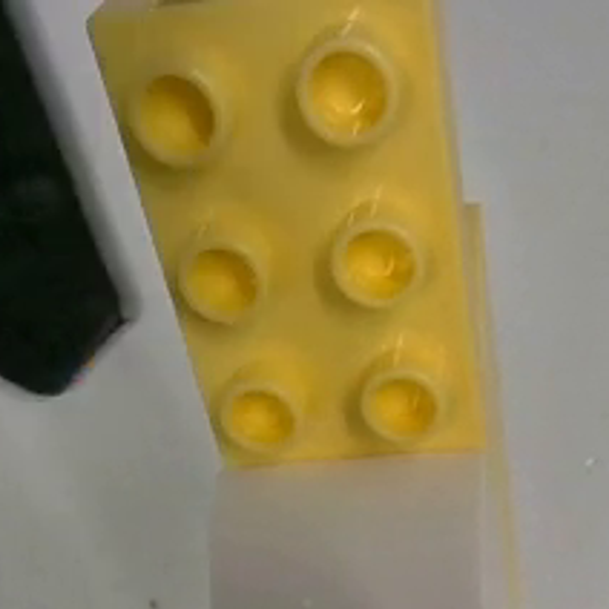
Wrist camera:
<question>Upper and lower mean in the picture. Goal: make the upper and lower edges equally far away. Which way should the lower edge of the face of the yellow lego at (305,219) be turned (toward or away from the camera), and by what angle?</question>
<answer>Turn it toward the camera by 18°.</answer>
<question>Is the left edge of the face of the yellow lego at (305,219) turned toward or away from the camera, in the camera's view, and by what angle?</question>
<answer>Away from the camera by 7°.</answer>
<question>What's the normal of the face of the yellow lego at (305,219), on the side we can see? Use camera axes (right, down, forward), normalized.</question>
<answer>x=-0.12, y=0.37, z=-0.92</answer>
